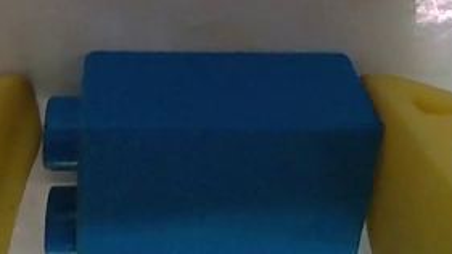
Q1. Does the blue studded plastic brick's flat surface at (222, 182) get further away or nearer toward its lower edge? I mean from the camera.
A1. Further away.

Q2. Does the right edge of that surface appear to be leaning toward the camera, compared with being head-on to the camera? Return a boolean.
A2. False

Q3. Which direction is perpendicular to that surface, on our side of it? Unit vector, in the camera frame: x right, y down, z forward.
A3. x=0.14, y=0.60, z=-0.79

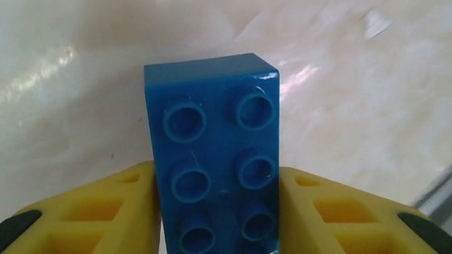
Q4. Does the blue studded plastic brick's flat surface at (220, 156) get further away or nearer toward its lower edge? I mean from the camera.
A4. Further away.

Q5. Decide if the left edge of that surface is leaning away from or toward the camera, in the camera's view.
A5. Toward.

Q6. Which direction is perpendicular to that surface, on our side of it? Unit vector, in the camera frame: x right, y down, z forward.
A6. x=0.21, y=0.39, z=-0.90

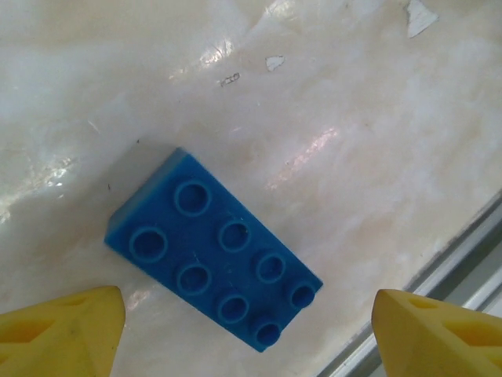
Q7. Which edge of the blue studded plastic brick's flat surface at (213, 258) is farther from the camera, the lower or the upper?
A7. Lower.

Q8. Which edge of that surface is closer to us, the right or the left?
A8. Left.

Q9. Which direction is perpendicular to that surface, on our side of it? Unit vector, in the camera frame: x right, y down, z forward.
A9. x=0.39, y=0.22, z=-0.90

